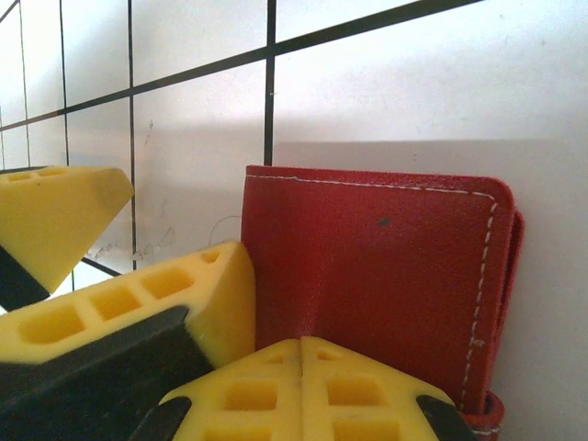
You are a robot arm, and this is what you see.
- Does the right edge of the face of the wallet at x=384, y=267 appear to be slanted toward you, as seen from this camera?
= Yes
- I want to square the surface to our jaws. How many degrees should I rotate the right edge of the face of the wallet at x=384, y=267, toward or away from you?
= Turn it 40 degrees away from me
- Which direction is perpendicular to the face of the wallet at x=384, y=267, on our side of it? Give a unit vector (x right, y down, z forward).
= [-0.65, 0.04, -0.76]
